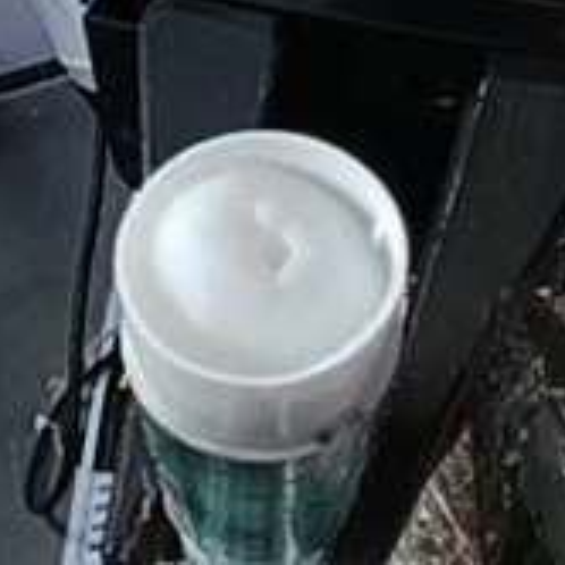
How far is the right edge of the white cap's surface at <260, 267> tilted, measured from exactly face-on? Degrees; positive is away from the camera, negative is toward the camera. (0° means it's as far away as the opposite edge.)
-4
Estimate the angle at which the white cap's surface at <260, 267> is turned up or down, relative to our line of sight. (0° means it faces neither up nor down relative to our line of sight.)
Up by 14 degrees.
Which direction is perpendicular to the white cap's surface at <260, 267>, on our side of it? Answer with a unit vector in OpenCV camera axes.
[-0.05, -0.23, -0.97]
